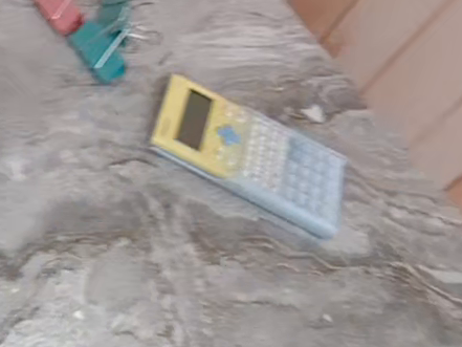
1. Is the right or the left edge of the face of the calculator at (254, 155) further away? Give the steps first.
Normal (right, down, forward): (0.46, -0.52, -0.72)
Result: The right edge.
